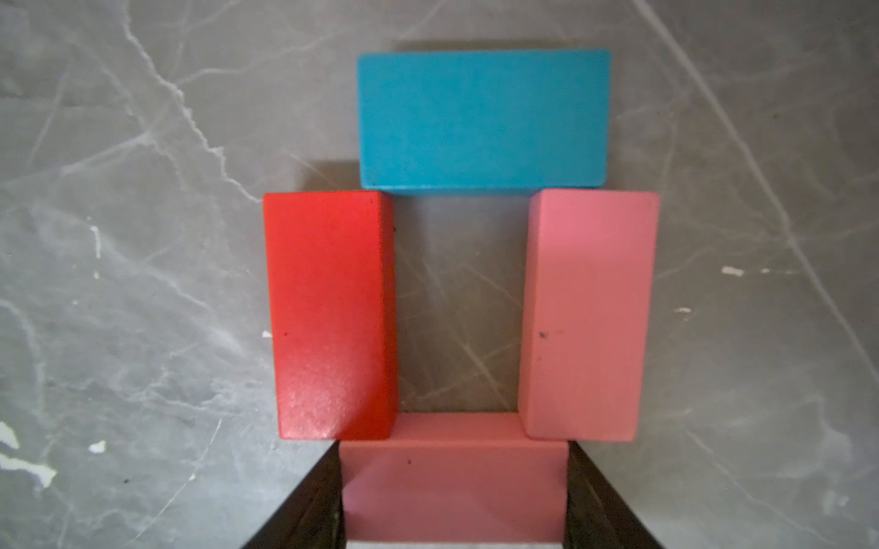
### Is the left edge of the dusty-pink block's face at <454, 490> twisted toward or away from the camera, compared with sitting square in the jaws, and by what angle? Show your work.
Normal (right, down, forward): [-0.05, 0.09, -0.99]
Line between the fingertips: [1.00, 0.01, -0.03]
Result: 1° away from the camera

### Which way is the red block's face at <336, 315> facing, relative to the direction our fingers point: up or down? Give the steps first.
Normal (right, down, forward): [-0.03, 0.12, -0.99]
Fingers: [0.03, -0.44, 0.90]
Result: up

